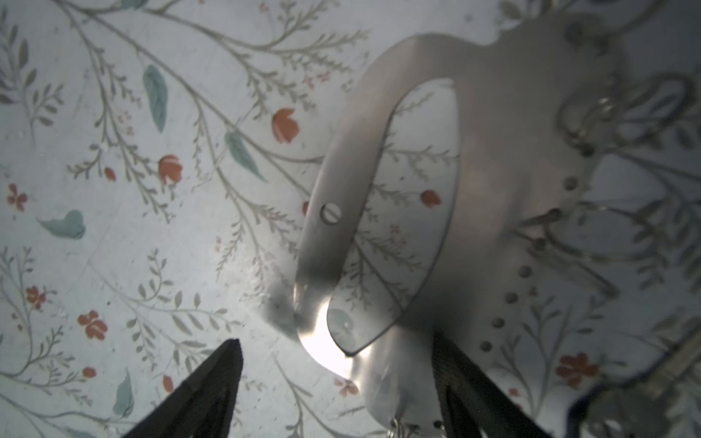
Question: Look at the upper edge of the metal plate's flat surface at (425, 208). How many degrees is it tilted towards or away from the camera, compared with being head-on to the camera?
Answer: 11 deg towards.

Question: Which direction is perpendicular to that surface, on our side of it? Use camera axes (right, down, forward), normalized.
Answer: x=-0.12, y=0.22, z=-0.97

